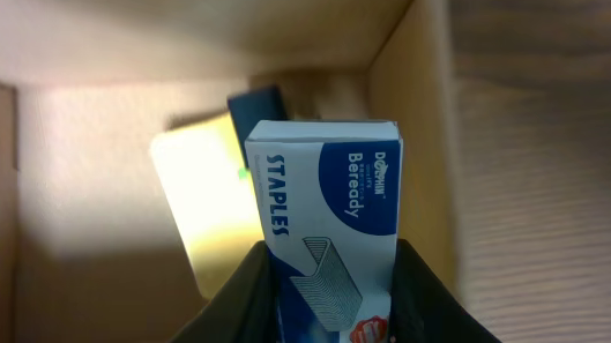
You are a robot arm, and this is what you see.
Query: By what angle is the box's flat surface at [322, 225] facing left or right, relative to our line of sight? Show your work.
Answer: Normal (right, down, forward): x=-0.09, y=0.39, z=-0.92
Result: 3° left
